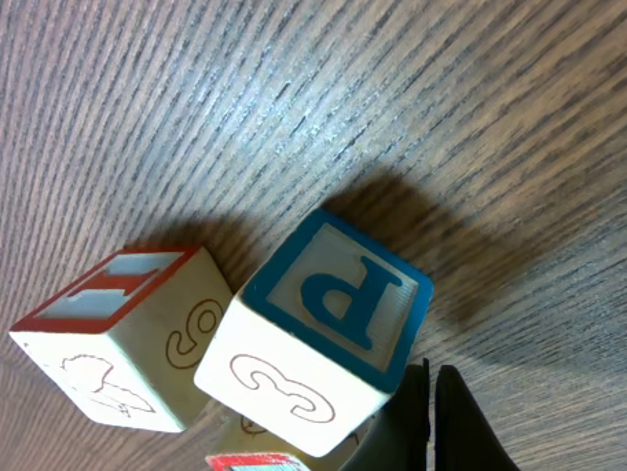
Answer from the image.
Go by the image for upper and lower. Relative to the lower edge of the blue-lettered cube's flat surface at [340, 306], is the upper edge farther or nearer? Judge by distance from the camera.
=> farther
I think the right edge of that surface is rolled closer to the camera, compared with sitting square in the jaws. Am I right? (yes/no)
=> no
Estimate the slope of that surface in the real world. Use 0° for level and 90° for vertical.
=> 81°
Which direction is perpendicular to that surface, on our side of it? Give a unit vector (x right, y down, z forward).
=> x=0.28, y=-0.52, z=-0.81
